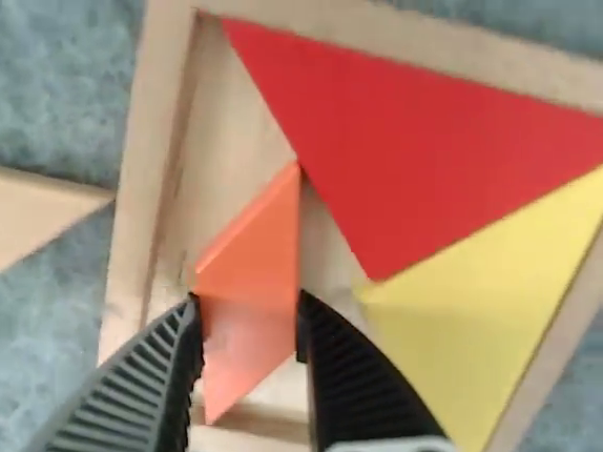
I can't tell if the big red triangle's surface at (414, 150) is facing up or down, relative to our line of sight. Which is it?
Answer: down
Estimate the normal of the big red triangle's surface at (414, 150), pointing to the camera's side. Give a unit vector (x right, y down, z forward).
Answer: x=0.03, y=0.29, z=-0.96
